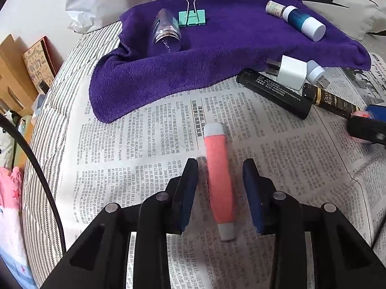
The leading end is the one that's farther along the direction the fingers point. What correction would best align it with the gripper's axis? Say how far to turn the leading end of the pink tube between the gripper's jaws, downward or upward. turn it downward by 42°
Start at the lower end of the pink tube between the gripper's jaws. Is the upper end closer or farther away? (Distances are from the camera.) farther away
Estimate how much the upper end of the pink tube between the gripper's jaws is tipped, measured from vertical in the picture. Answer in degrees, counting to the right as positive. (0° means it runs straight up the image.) -8
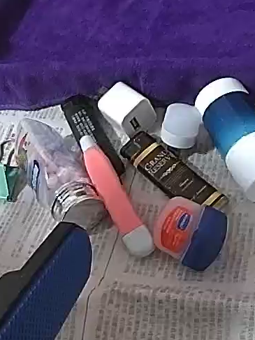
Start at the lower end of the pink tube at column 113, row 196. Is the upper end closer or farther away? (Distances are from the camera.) farther away
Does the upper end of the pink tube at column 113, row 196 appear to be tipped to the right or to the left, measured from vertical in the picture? to the left
